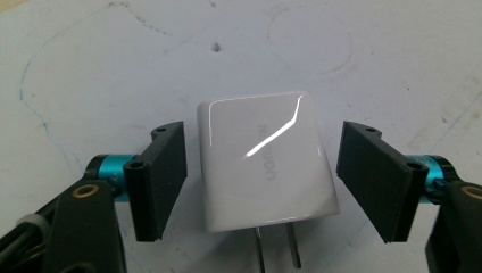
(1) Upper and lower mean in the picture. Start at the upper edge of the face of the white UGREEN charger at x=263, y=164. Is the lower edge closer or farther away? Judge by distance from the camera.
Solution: closer
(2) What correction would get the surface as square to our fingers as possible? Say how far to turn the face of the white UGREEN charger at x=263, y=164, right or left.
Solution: turn it right by 1°
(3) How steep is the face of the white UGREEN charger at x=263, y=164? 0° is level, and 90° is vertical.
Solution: 4°
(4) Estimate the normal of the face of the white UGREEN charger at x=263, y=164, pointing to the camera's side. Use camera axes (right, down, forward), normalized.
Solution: x=-0.02, y=-0.35, z=-0.94
